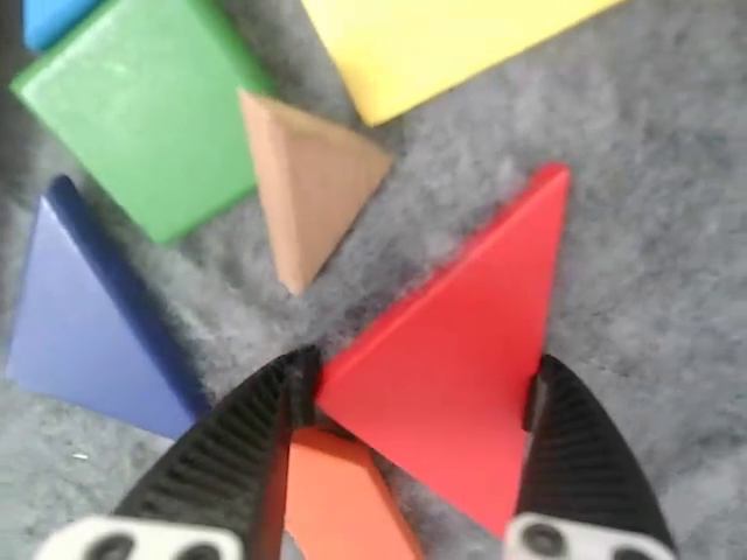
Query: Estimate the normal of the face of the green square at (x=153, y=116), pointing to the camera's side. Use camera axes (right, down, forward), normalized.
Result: x=0.04, y=0.46, z=-0.89
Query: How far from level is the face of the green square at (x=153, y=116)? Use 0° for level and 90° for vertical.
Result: 3°
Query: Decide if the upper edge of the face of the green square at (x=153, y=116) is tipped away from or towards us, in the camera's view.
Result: Towards us
